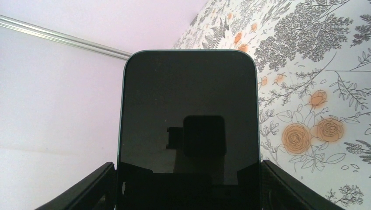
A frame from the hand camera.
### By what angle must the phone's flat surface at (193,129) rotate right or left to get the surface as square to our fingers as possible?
turn it left by 1°

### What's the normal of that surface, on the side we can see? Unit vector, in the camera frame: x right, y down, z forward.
(-0.02, -0.14, -0.99)

